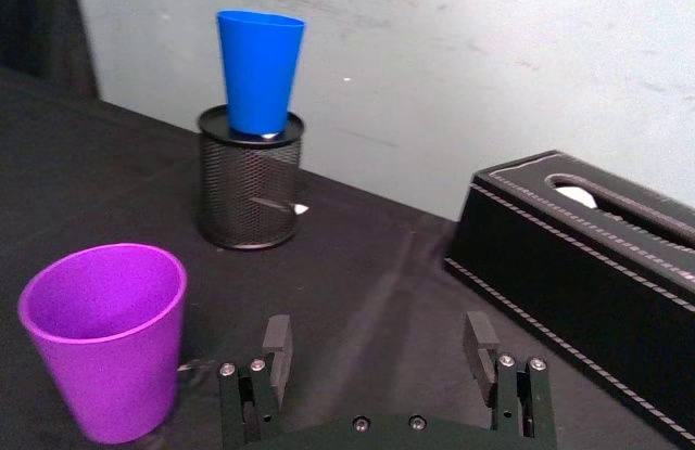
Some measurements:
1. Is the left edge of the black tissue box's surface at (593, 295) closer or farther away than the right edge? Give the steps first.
Normal (right, down, forward): (-0.77, 0.29, -0.57)
Result: Farther away
